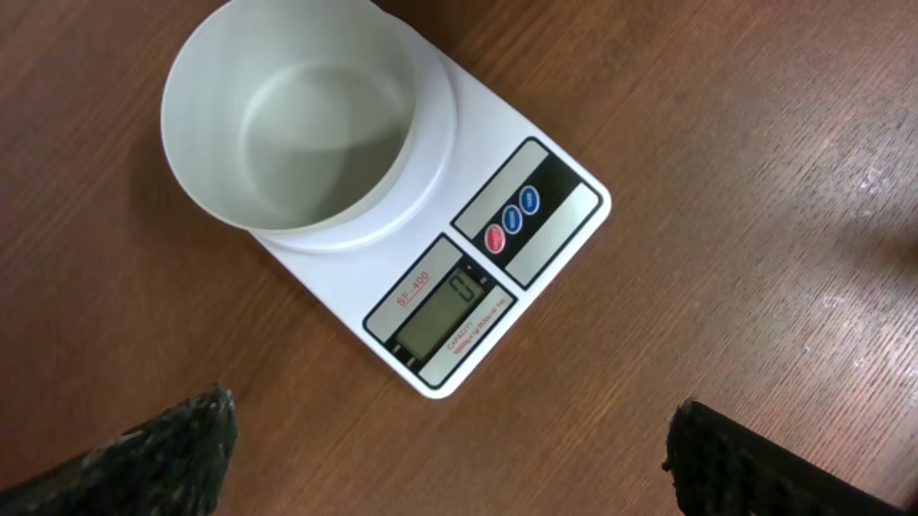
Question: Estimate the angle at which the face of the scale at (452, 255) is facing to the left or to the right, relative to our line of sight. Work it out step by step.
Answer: Normal (right, down, forward): (-0.01, -0.07, -1.00)
Result: 1° to the left

